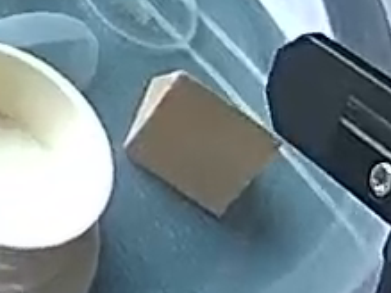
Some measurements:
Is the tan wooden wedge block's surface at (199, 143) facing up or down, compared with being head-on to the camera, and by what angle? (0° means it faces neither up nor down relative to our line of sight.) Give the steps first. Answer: Normal (right, down, forward): (-0.20, 0.60, -0.77)
Result: 38° down
